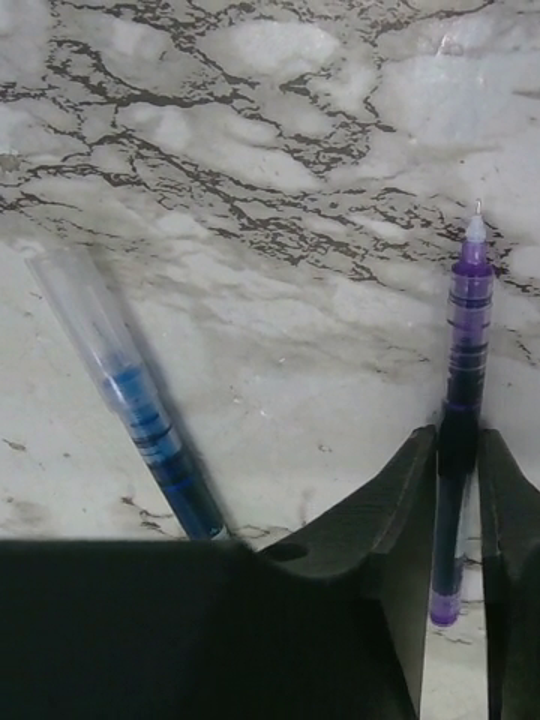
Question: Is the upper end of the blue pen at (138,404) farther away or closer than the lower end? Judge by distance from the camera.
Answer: closer

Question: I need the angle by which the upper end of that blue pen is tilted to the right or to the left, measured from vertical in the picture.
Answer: left by 29°

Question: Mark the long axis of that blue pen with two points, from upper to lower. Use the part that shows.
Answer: (53,251) and (215,543)

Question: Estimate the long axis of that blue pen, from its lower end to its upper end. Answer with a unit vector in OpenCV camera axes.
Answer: x=-0.38, y=-0.89, z=-0.25

